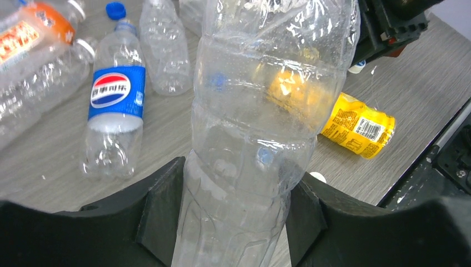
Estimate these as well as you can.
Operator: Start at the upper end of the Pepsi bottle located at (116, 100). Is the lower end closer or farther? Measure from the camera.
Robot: Closer.
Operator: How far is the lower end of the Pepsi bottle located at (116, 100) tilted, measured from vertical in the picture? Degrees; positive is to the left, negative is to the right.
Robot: 6
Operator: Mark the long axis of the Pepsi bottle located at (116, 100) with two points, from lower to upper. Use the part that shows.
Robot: (108, 178) and (124, 19)
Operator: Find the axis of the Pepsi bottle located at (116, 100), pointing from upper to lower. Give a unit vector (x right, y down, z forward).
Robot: (0.13, 0.90, -0.42)
